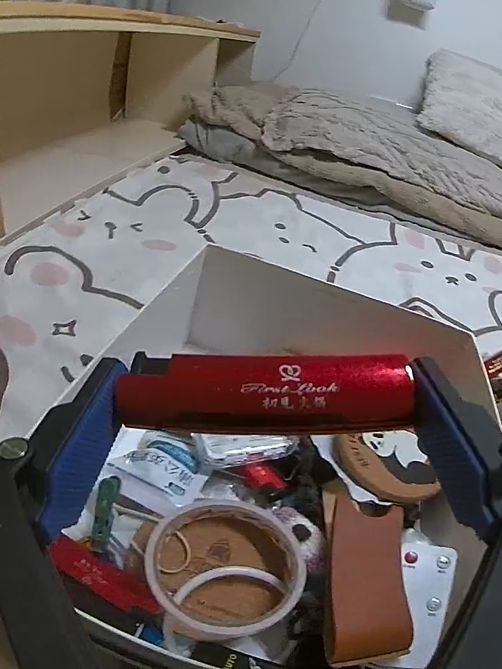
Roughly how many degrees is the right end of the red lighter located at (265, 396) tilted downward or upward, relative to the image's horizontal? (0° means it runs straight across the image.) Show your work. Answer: Ends: right (414, 390); left (115, 390)
Result: 0 degrees
